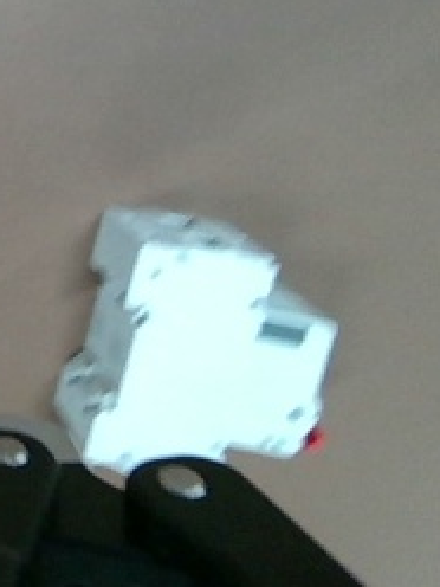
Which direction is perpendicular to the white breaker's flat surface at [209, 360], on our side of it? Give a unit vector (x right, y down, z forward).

(0.40, 0.36, -0.85)

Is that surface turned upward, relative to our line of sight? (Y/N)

N

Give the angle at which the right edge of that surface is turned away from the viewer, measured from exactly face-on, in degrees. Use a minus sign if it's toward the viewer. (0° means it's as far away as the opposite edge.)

25

